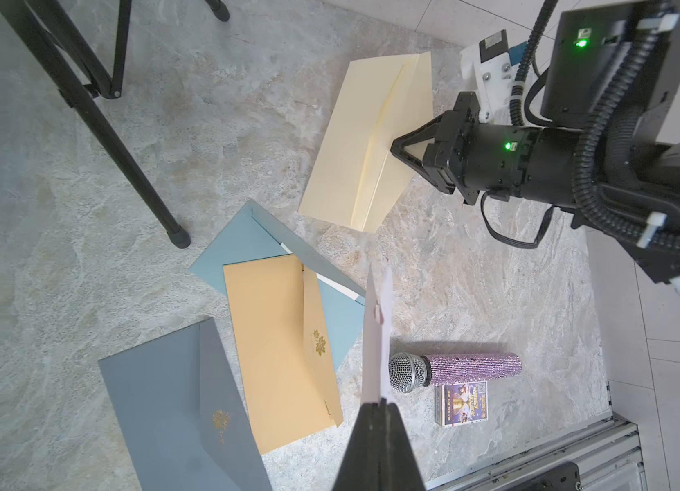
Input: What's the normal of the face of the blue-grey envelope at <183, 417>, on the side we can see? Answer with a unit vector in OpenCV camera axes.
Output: [0.24, -0.15, -0.96]
